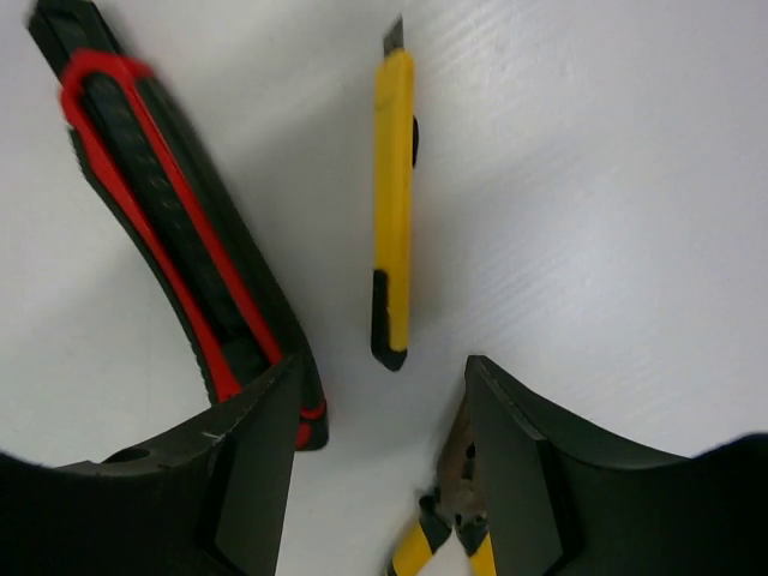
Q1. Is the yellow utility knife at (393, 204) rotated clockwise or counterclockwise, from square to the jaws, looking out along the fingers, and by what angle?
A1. 2° CW

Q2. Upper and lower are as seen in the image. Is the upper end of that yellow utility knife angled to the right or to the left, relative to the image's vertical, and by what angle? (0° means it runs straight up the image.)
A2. 1° right

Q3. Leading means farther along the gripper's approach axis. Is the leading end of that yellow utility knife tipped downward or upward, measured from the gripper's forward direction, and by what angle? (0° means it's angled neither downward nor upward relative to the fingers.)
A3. 65° up

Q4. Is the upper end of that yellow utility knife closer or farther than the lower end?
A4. closer

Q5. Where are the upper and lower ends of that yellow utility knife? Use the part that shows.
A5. (397, 18) and (389, 370)

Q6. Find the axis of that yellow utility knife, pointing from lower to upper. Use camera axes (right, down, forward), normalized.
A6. (0.01, -0.93, -0.38)

